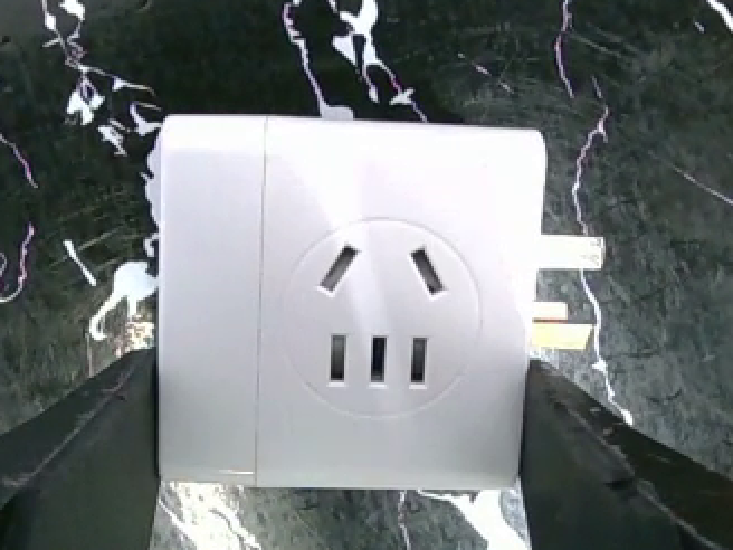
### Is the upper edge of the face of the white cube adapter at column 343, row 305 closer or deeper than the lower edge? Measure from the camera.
Closer.

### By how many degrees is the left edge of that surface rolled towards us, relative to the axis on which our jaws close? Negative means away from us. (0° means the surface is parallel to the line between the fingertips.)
3

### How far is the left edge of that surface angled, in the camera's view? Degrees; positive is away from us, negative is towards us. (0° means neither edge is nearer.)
-2

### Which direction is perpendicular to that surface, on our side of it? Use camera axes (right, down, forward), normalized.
x=0.06, y=0.17, z=-0.98

